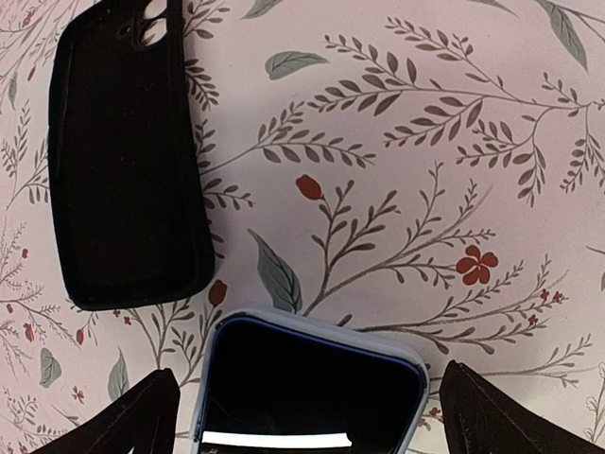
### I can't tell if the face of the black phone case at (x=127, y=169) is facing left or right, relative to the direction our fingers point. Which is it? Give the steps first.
Normal (right, down, forward): x=-0.18, y=0.00, z=-0.98
Fingers: x=0.00, y=-0.43, z=0.90
Result: left

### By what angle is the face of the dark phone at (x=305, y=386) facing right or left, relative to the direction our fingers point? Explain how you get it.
Normal (right, down, forward): x=-0.16, y=0.04, z=-0.99
Fingers: x=0.00, y=-0.43, z=0.90
Result: left by 9°

